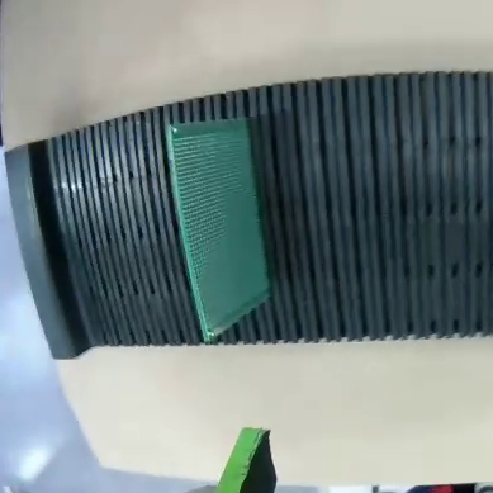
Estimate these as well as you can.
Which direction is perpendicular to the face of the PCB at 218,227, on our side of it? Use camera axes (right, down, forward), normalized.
(0.84, -0.01, -0.55)
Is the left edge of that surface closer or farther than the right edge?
Closer
